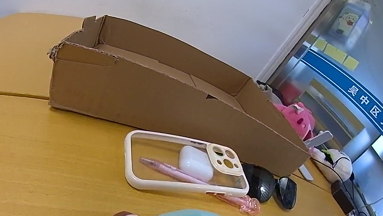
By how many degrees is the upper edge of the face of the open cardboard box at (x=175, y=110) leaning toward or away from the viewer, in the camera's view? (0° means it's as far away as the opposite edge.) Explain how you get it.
Normal (right, down, forward): (0.13, 0.59, -0.80)
Result: 37° toward
